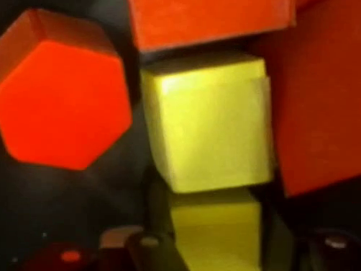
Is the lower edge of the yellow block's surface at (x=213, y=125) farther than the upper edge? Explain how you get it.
Normal (right, down, forward): [0.14, 0.38, -0.92]
Result: yes
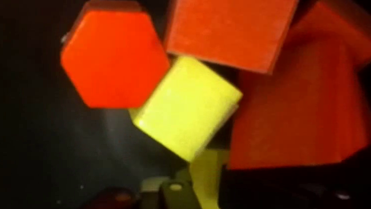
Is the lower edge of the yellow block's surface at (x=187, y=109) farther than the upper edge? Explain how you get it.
Normal (right, down, forward): [0.11, 0.24, -0.96]
Result: yes
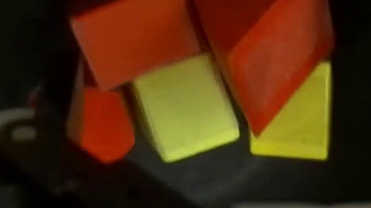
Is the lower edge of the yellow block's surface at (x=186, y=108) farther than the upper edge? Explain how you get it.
Normal (right, down, forward): [0.14, 0.33, -0.93]
Result: yes
